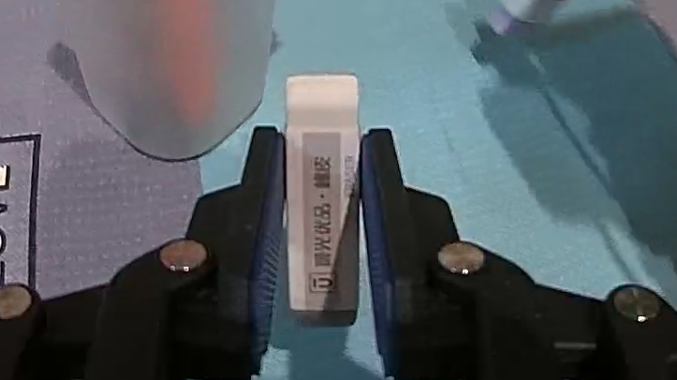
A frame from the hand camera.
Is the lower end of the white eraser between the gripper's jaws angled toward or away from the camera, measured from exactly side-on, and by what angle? 3 deg toward
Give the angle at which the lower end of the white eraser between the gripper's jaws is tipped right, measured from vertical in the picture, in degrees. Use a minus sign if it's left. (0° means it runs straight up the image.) 1
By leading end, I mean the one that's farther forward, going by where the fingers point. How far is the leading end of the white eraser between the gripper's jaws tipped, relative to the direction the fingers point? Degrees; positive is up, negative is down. 52
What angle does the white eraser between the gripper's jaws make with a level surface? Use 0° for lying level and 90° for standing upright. 23 deg
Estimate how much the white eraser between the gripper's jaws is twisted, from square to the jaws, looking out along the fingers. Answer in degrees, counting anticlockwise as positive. 2
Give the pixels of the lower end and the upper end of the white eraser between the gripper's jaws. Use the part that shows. 325,323 and 321,73
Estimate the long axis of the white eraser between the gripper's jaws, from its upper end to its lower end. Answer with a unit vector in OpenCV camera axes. (0.02, 1.00, -0.06)
